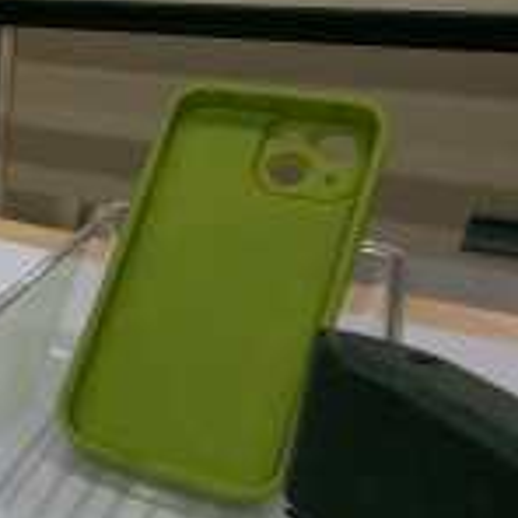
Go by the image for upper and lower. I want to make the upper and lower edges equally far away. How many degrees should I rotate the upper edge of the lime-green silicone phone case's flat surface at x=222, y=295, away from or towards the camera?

turn it towards the camera by 24°

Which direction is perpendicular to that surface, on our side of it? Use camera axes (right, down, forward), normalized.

[0.08, -0.44, -0.89]

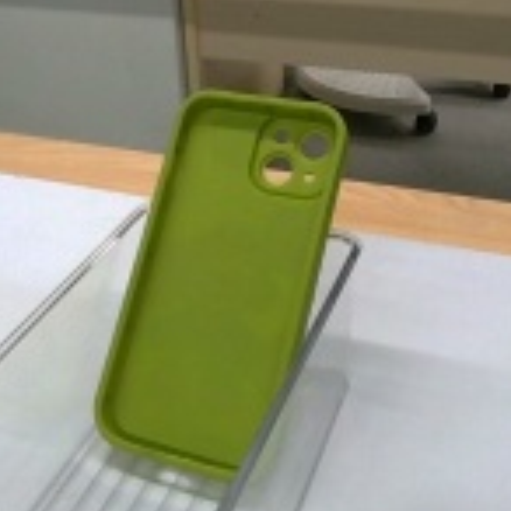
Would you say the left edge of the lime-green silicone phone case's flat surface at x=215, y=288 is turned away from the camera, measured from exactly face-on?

yes

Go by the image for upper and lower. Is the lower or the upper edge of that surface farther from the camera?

upper

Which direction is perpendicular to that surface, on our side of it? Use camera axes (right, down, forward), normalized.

[-0.23, -0.22, -0.95]

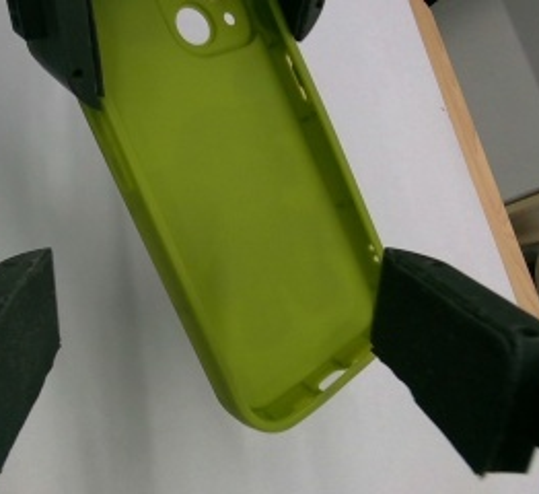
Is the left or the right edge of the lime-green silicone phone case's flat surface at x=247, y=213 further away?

right

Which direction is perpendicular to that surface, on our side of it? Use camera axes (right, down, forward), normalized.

[0.57, -0.11, -0.82]

